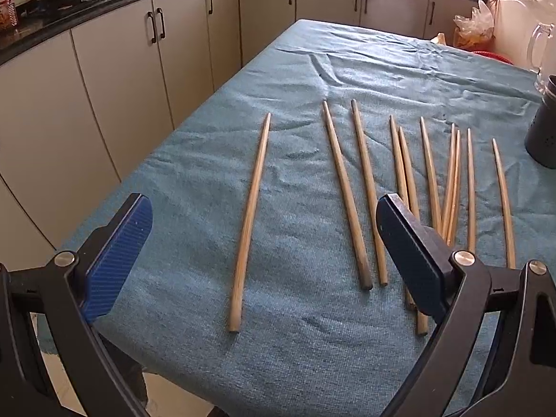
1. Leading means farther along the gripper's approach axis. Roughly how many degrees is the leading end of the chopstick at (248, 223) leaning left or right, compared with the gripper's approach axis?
6° right
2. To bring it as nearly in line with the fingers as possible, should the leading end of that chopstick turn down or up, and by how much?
turn it 17° down
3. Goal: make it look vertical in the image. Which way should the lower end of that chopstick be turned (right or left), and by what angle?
turn it 10° right
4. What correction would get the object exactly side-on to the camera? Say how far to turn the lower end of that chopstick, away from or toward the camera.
turn it 42° away from the camera
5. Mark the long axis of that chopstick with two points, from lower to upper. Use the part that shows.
(229, 331) and (267, 112)
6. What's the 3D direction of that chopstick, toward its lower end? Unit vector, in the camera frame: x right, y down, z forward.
[-0.07, 0.77, -0.63]
